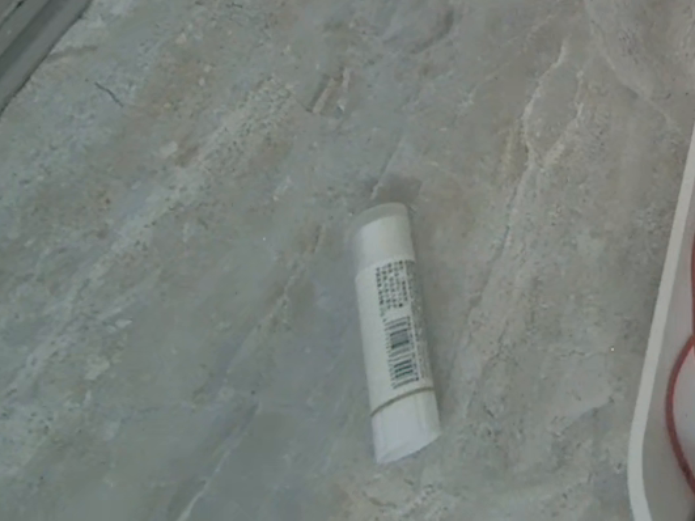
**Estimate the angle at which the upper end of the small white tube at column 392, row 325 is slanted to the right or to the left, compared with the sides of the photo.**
6° to the left

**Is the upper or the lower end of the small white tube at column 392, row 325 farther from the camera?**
The upper end

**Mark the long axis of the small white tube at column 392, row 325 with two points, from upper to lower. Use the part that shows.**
column 379, row 205 and column 407, row 456

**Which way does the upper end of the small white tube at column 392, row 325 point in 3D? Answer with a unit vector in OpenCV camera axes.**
[-0.18, -0.92, 0.34]

